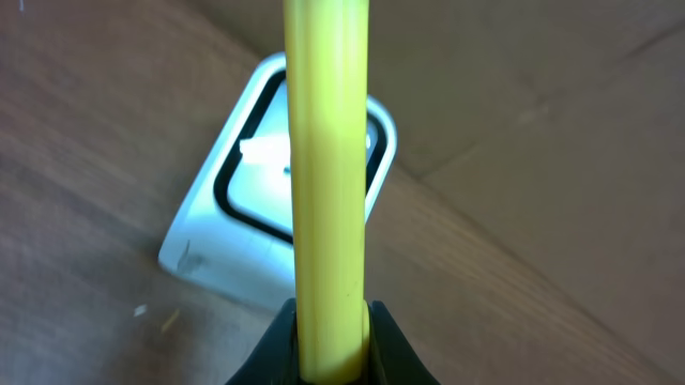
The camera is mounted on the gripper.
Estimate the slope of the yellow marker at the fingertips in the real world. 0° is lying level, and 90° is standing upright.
30°

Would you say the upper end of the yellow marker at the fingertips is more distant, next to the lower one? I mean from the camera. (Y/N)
N

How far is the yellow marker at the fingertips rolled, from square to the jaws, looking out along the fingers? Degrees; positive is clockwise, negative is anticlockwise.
0

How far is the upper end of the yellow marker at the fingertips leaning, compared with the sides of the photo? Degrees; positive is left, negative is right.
0

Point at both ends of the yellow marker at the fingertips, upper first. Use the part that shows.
x=327, y=0 and x=329, y=383

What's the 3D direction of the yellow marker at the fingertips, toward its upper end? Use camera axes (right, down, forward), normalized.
[0.00, -0.98, -0.21]

